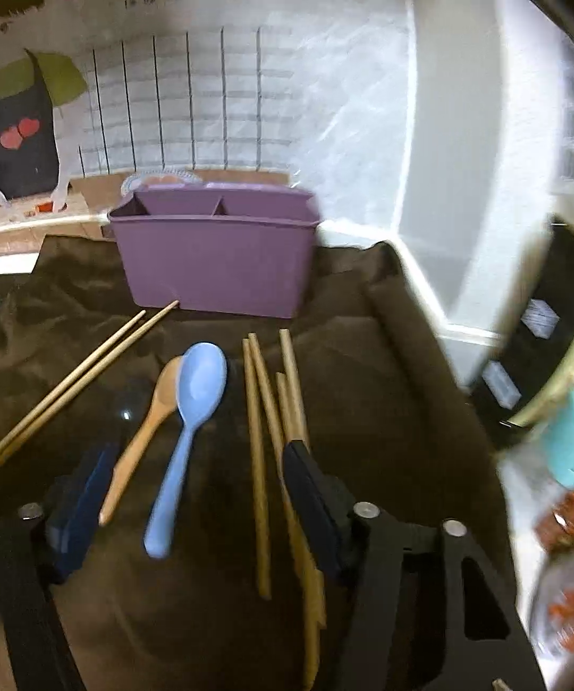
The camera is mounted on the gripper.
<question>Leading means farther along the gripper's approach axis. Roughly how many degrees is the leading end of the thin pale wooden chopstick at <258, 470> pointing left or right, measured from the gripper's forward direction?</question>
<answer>2° right.</answer>
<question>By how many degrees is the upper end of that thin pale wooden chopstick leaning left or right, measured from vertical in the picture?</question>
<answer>4° left.</answer>
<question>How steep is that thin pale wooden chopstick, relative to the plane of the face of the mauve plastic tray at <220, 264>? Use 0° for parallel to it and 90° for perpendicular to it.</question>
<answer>78°.</answer>
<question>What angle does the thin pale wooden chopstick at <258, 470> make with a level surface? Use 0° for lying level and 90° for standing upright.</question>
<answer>0°.</answer>
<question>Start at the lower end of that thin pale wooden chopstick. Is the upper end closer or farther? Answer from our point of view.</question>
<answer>Farther.</answer>
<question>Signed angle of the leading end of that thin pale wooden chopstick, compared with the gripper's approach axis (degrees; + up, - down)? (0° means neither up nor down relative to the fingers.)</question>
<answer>31</answer>
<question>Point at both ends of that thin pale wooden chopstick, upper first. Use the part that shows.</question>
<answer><246, 339> and <264, 600></answer>
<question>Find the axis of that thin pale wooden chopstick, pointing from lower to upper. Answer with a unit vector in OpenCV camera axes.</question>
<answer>(-0.16, -0.69, 0.71)</answer>
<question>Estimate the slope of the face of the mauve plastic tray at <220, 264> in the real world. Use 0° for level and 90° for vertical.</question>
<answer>86°.</answer>
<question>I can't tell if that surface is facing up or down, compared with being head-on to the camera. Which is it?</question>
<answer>Down.</answer>
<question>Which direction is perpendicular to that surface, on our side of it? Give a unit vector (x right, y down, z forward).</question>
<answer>(-0.04, 0.72, -0.69)</answer>
